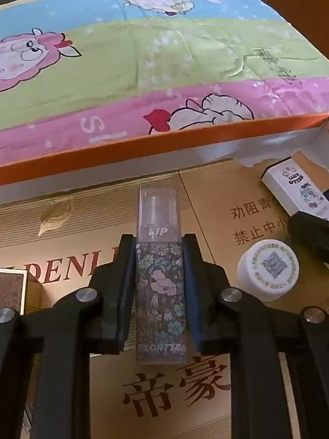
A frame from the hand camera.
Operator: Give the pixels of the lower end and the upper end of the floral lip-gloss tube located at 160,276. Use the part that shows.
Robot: 161,364 and 159,186
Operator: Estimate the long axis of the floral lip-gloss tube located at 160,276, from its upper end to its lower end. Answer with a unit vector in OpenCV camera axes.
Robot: x=0.02, y=0.89, z=-0.46
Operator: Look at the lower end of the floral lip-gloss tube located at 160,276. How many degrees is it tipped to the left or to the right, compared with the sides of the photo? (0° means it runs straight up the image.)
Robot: to the right by 1°
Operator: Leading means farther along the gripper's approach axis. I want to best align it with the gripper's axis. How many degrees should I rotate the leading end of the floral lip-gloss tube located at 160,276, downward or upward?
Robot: turn it downward by 37°
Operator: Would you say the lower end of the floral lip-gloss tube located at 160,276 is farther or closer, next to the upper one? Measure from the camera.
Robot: closer
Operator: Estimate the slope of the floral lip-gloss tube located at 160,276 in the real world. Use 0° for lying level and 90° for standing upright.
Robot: 3°
